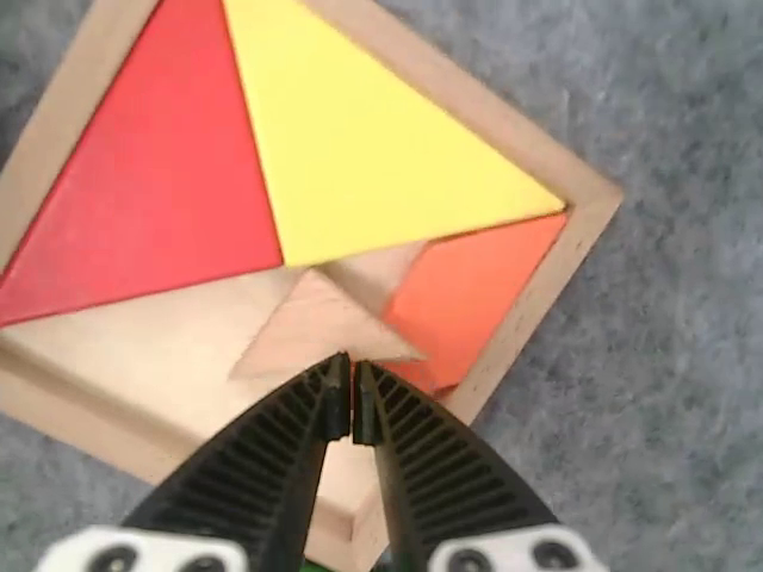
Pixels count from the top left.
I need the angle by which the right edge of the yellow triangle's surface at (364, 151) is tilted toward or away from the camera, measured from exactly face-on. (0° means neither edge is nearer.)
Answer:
4° away
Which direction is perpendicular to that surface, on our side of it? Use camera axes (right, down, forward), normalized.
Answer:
[0.10, 0.16, -0.98]
